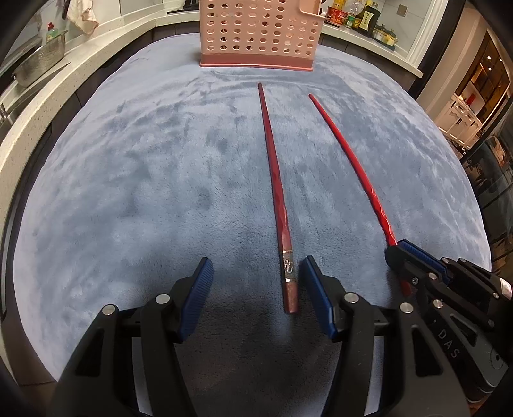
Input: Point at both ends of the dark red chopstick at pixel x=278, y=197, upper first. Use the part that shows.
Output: x=259, y=83 and x=292, y=313
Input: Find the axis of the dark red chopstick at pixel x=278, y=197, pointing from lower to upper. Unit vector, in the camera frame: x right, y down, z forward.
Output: x=-0.07, y=-0.90, z=0.44
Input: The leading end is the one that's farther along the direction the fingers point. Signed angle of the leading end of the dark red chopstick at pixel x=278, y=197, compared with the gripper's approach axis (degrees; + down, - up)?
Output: -49
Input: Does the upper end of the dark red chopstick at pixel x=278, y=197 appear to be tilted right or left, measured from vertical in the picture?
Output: left
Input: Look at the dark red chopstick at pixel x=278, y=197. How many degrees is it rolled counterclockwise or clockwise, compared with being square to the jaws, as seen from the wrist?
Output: counterclockwise by 6°
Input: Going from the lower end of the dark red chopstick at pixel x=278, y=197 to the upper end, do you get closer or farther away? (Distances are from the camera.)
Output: farther away
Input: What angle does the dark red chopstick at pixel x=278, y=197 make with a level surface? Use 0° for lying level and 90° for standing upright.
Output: 0°
